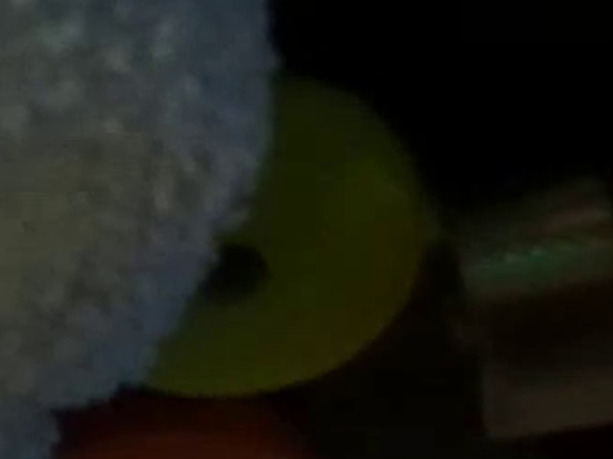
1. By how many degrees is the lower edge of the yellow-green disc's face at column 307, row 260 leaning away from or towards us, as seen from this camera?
away by 36 degrees
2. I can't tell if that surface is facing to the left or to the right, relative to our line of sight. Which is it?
right
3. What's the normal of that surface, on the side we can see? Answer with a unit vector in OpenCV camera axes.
x=0.16, y=0.56, z=-0.81
